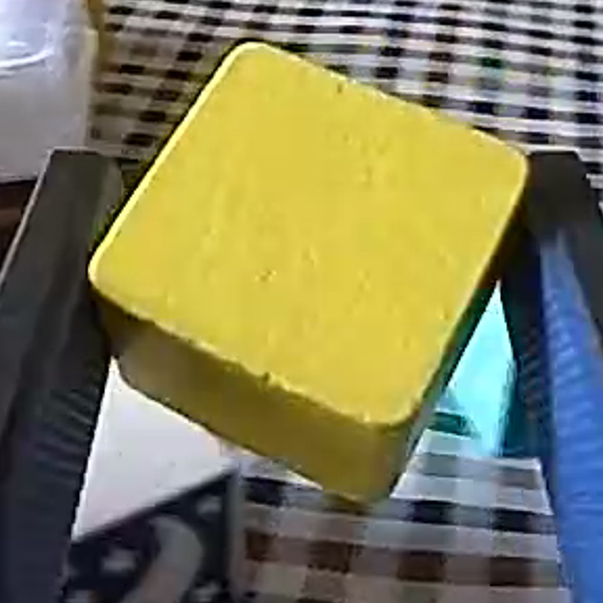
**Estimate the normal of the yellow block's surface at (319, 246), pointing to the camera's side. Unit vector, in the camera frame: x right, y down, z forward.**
x=0.01, y=-0.37, z=-0.93

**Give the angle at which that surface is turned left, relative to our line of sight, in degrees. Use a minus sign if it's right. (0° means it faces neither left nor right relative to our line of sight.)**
-1

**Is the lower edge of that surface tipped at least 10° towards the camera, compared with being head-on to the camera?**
Yes.

